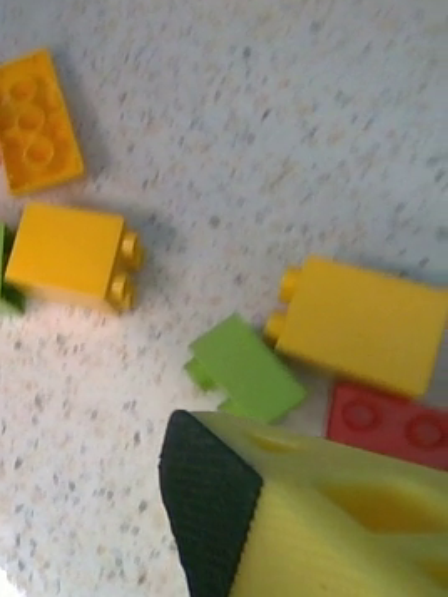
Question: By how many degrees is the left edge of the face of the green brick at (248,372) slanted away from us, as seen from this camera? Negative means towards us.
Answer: 1

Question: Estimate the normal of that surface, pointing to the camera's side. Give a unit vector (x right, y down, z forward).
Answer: [-0.05, -0.23, -0.97]

